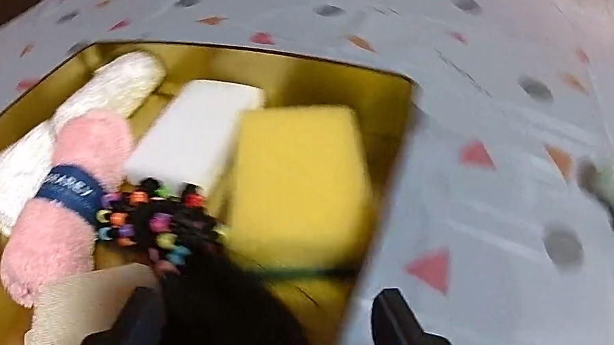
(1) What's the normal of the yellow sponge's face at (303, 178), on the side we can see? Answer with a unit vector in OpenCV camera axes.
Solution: [-0.02, -0.68, -0.74]
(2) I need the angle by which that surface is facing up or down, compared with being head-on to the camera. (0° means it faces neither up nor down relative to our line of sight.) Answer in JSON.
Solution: {"direction": "up", "degrees": 42}
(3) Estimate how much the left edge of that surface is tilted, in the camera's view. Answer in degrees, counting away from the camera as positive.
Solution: 2
